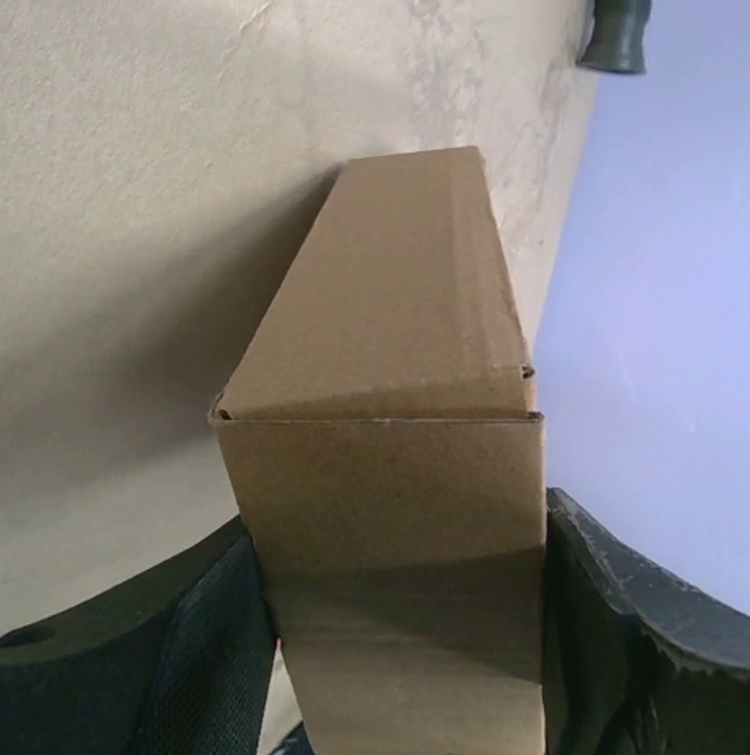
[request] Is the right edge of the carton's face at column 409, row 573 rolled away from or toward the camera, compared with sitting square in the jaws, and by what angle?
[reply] 1 deg toward the camera
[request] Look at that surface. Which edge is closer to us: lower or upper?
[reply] the upper edge
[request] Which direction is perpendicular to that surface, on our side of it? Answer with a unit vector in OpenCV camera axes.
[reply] [-0.10, 0.48, -0.87]
